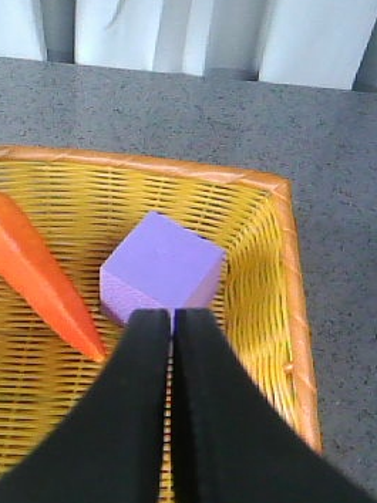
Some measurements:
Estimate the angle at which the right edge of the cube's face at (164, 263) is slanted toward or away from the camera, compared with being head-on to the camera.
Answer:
Away from the camera by 5 deg.
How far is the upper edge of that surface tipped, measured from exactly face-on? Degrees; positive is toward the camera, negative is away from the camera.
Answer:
-33
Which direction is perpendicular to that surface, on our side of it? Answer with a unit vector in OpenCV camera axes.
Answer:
(0.10, -0.56, -0.82)
